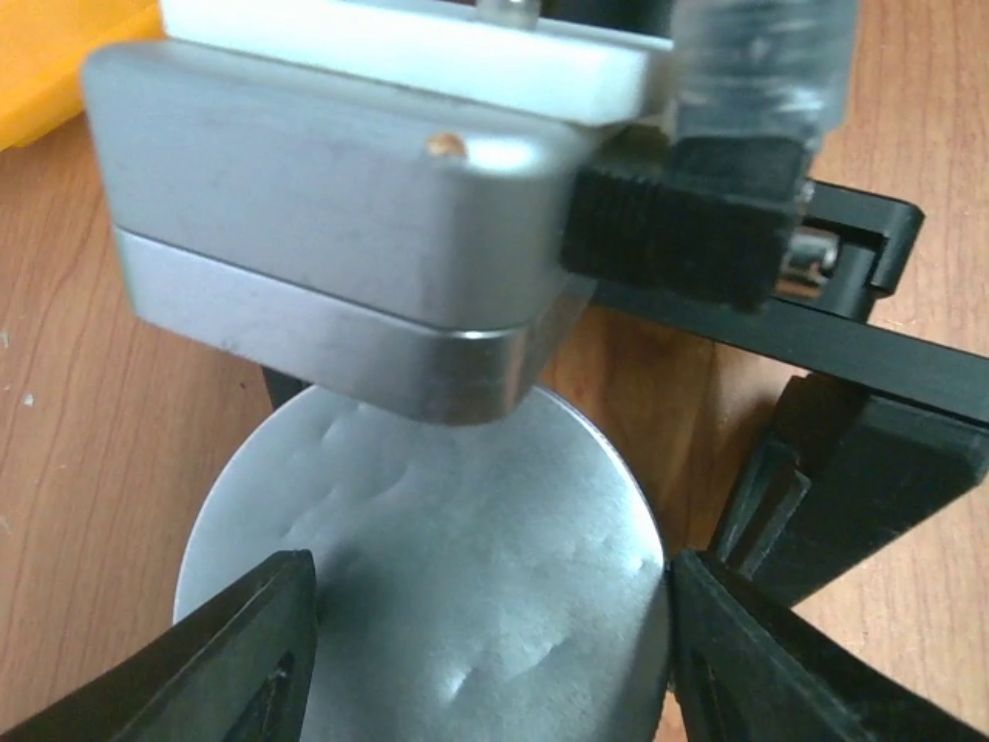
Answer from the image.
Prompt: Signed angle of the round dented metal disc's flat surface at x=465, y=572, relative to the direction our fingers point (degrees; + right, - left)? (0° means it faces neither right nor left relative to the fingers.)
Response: -10

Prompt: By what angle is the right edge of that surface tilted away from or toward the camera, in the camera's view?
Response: 10° toward

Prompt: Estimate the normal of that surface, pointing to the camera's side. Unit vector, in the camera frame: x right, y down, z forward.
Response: [-0.13, -0.30, -0.95]

